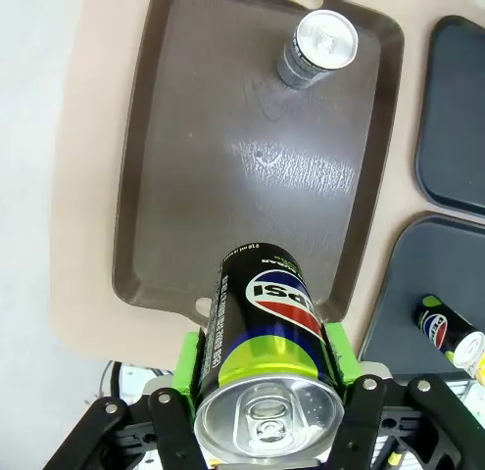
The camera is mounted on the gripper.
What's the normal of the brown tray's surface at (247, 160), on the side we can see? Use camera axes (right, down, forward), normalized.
x=0.06, y=0.27, z=-0.96
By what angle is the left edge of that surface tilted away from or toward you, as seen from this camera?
4° toward me
